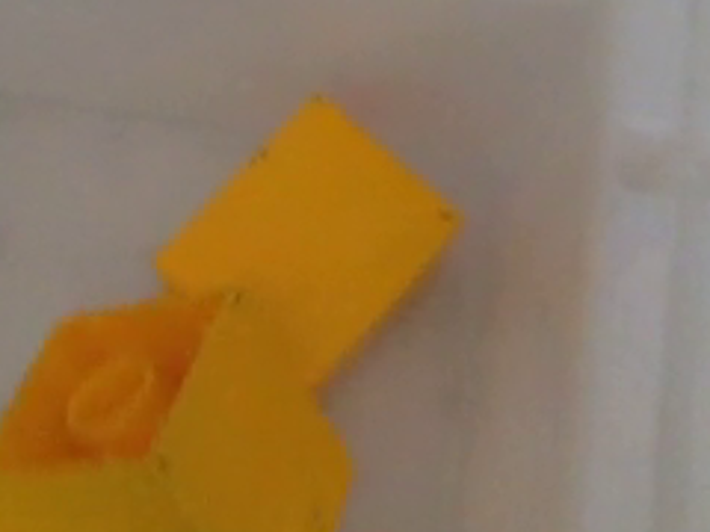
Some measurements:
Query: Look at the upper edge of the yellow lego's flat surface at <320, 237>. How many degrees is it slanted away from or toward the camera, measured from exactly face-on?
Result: Away by 17 degrees
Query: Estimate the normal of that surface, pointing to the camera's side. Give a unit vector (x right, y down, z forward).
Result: x=0.07, y=-0.27, z=-0.96
